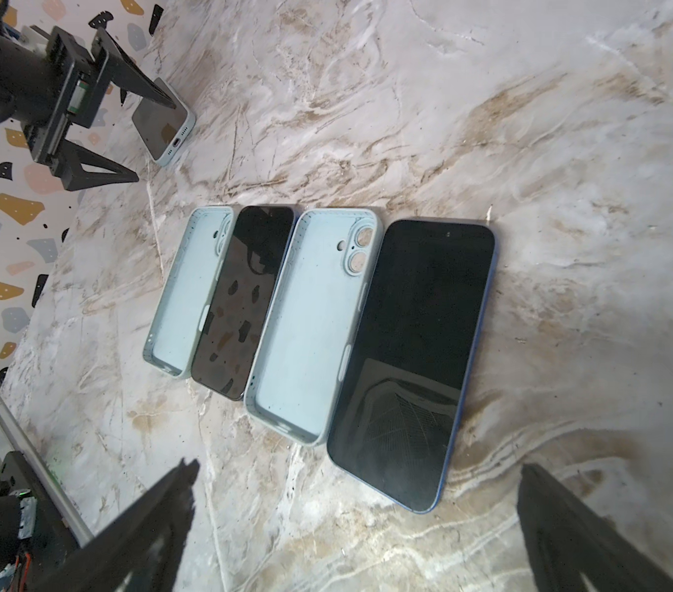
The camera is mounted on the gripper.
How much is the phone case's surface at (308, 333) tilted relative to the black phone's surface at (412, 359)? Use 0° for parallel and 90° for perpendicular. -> 1 deg
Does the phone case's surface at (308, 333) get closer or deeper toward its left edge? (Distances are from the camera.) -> deeper
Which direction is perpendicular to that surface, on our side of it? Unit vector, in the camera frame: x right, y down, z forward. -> x=-0.54, y=-0.27, z=-0.80
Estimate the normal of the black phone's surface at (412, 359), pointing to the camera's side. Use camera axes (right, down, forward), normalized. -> x=-0.54, y=-0.25, z=-0.80
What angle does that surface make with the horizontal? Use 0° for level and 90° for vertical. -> 2 deg
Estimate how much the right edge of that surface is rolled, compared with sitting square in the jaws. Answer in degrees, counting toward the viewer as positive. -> 30
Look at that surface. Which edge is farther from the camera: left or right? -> left
